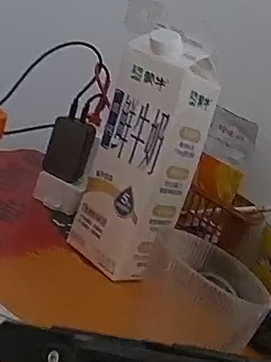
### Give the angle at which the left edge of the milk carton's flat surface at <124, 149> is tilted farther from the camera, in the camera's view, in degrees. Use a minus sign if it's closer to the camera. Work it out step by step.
Normal (right, down, forward): (-0.56, -0.05, -0.83)
Result: 35

